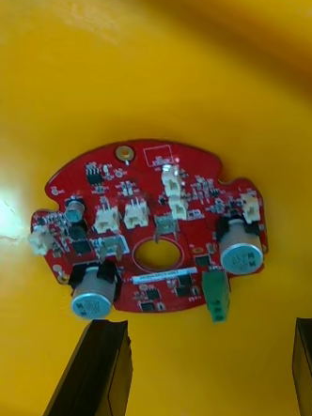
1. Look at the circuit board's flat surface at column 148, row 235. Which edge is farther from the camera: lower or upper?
The lower edge.
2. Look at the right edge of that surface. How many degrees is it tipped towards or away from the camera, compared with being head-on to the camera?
Towards the camera by 5°.
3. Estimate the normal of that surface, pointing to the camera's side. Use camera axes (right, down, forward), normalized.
[-0.06, 0.58, -0.81]
